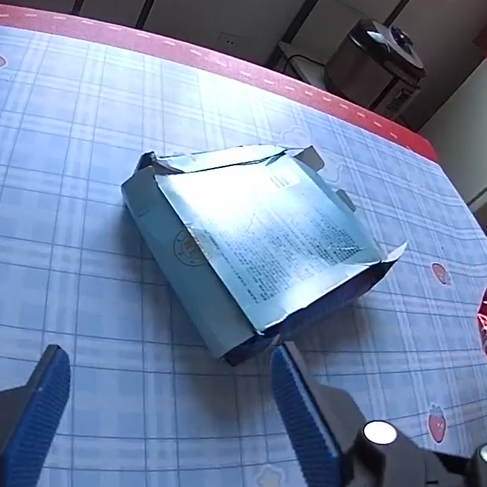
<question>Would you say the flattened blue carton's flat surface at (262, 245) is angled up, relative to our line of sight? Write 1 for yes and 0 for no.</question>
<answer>1</answer>
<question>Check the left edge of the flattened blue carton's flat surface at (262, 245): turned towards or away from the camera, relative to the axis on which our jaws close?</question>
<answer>towards the camera</answer>
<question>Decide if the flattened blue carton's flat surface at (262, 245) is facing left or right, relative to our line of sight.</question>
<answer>right</answer>
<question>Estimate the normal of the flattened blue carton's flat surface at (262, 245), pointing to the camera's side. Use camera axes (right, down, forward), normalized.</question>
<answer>x=0.42, y=-0.65, z=-0.63</answer>
